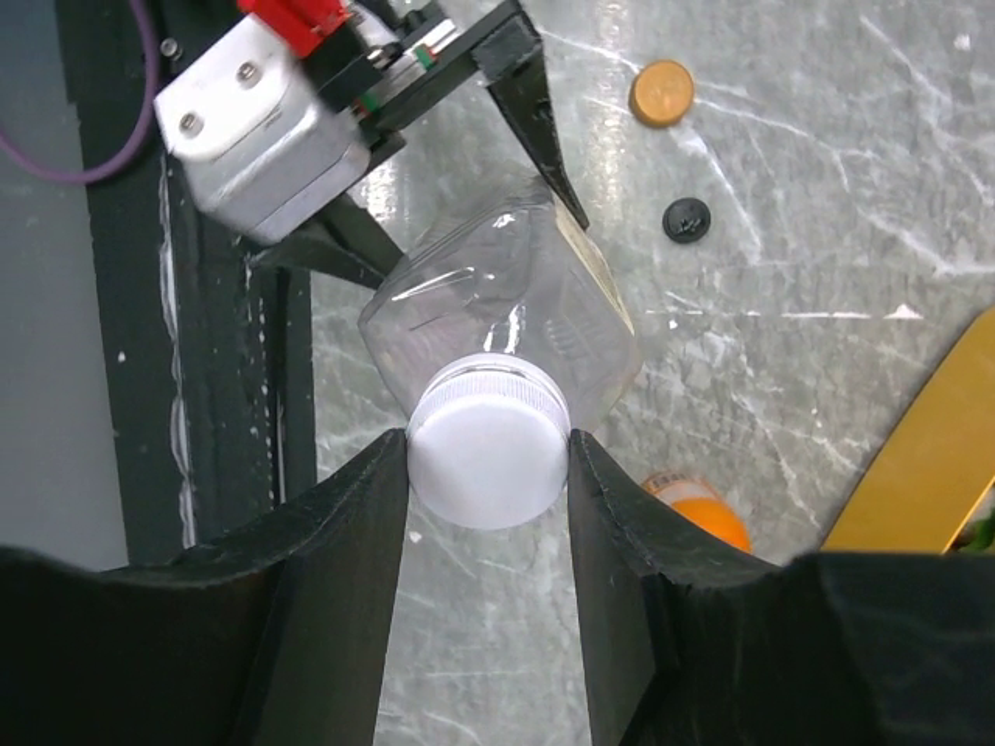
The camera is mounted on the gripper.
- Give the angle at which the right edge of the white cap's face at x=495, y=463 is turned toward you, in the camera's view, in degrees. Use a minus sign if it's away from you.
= 2
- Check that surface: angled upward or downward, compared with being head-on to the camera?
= Down
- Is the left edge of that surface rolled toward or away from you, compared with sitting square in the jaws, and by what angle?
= 0 degrees
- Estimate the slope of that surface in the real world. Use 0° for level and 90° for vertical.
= 14 degrees
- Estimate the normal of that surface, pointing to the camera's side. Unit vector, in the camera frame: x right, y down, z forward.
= (-0.03, 0.41, -0.91)
